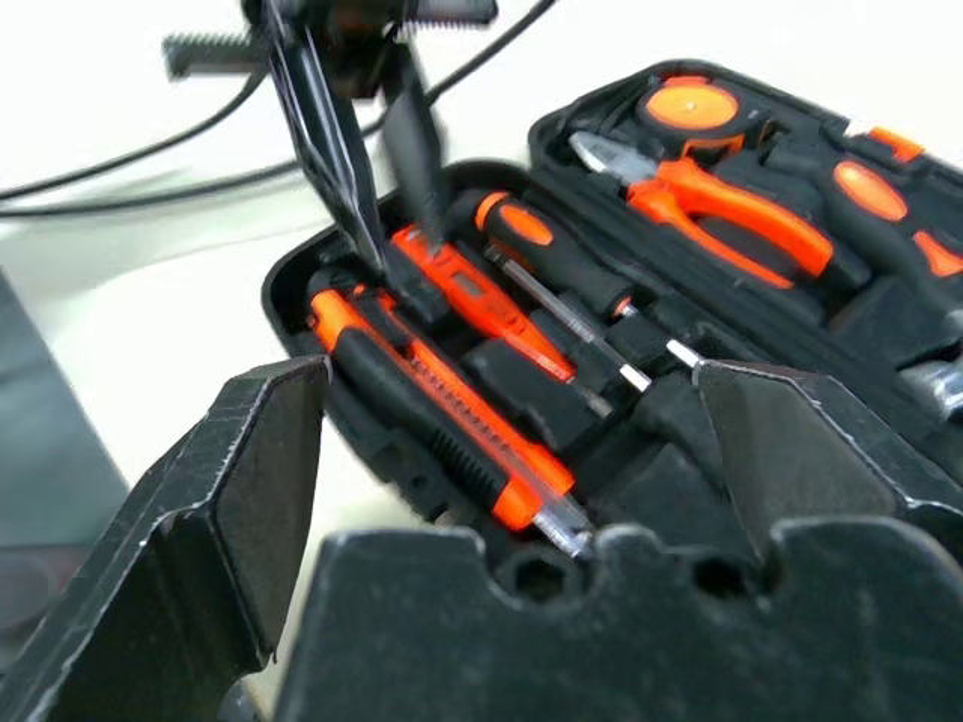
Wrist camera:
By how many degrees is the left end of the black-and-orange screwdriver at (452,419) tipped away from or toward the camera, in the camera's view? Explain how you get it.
Ends: left (319,291); right (588,550)
Axis, right to left (right, down, forward): (-0.69, -0.61, 0.40)
Result: away by 24 deg
